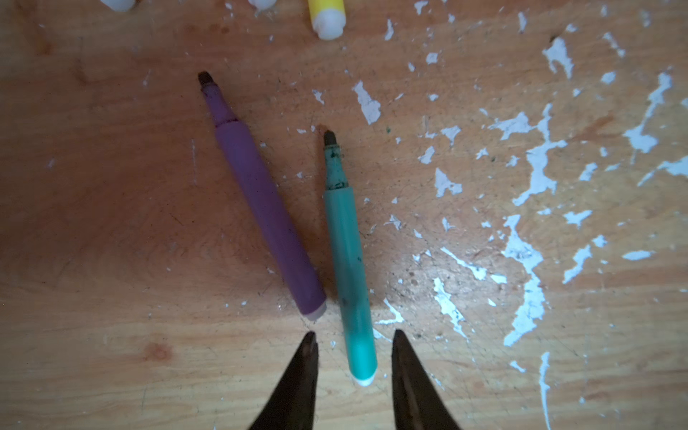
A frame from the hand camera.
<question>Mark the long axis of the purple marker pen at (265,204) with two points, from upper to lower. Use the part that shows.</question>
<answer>(202,71) and (319,316)</answer>
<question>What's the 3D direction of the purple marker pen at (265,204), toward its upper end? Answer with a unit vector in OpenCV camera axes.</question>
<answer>x=-0.42, y=-0.90, z=-0.15</answer>
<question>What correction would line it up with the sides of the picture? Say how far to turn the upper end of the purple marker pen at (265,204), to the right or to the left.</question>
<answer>turn it 25° right</answer>
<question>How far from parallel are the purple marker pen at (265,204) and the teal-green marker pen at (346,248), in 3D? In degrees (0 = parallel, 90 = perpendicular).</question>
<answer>16°</answer>
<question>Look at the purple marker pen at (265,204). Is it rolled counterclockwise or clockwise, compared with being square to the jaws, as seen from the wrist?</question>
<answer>CCW</answer>
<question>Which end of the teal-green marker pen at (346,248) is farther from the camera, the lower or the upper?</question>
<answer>lower</answer>
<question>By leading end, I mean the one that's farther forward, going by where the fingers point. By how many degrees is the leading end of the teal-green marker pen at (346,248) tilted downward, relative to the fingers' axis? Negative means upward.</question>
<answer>-69</answer>
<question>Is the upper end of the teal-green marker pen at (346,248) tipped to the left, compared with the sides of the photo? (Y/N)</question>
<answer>Y</answer>
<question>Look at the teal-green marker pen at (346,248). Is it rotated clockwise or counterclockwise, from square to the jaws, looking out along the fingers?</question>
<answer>CCW</answer>
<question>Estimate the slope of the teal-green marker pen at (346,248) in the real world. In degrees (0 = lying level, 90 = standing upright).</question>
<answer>2°</answer>
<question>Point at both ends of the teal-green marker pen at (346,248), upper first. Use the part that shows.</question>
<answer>(328,130) and (367,385)</answer>
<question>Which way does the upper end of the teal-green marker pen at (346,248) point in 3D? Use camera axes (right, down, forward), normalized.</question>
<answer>x=-0.16, y=-0.98, z=-0.12</answer>
